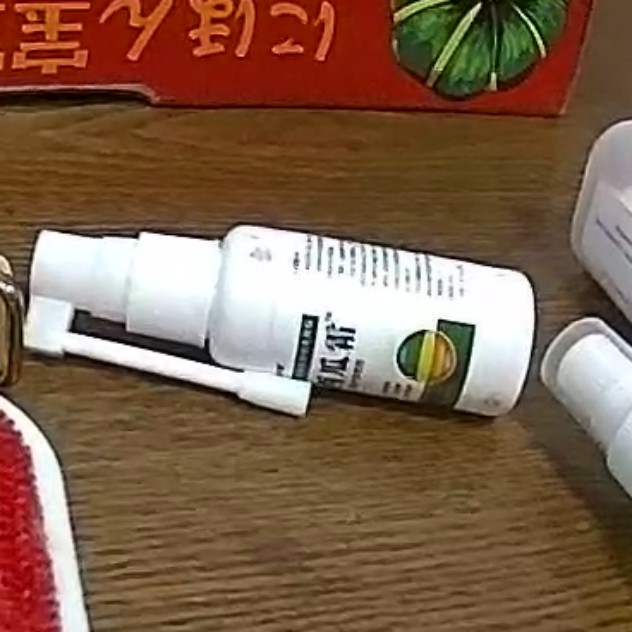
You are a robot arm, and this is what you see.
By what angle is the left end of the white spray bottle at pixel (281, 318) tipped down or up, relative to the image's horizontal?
5 degrees up

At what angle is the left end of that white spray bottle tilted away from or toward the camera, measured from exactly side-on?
6 degrees away

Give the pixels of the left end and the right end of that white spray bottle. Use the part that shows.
(22, 297) and (537, 345)

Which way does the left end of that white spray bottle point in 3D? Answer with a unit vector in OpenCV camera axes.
[-0.99, -0.08, 0.07]

